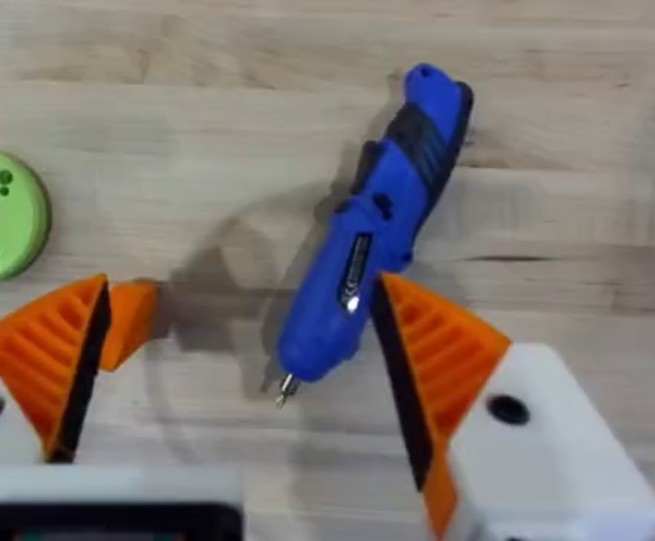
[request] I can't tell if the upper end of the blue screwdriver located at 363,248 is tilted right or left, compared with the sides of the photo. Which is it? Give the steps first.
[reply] Ends: upper 456,75; lower 278,407
Result: Right
